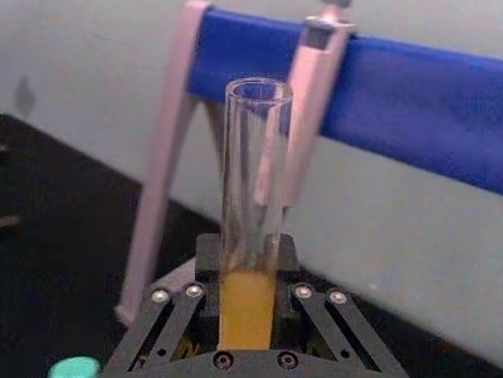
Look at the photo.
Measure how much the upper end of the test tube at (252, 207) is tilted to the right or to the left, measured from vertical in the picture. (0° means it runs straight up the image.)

3° right

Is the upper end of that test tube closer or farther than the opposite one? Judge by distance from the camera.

Closer

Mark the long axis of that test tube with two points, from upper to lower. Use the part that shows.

(258, 79) and (245, 350)

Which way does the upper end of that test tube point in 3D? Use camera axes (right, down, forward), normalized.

(0.05, -0.85, -0.53)

